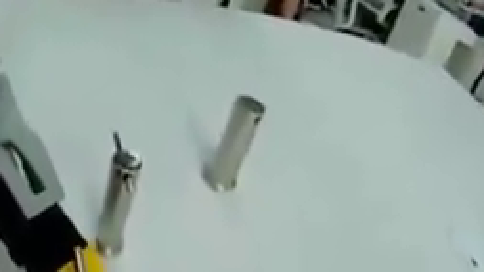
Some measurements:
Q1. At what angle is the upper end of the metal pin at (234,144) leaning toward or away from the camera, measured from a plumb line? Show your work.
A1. Ends: upper (252,98); lower (215,189)
Axis, lower to upper (right, down, forward): x=0.33, y=-0.79, z=-0.52
Up: x=0.35, y=-0.78, z=-0.52
Result: 0°

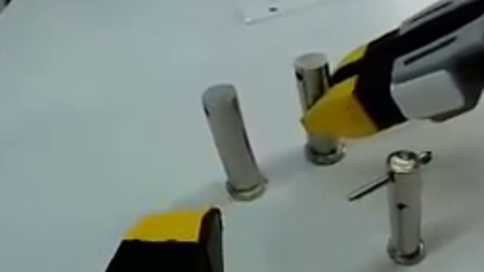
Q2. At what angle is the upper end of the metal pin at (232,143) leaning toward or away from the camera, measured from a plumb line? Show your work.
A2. Ends: upper (215,85); lower (252,199)
Axis, lower to upper (right, down, forward): x=-0.22, y=-0.79, z=-0.58
Up: x=-0.22, y=-0.77, z=-0.60
Result: away by 2°

